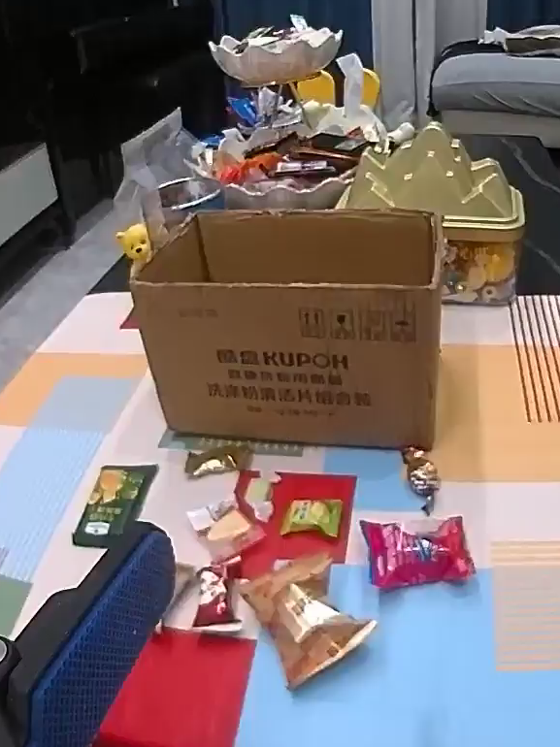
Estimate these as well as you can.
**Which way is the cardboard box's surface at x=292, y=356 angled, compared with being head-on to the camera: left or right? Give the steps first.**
Normal (right, down, forward): [-0.25, 0.60, -0.76]
Result: left

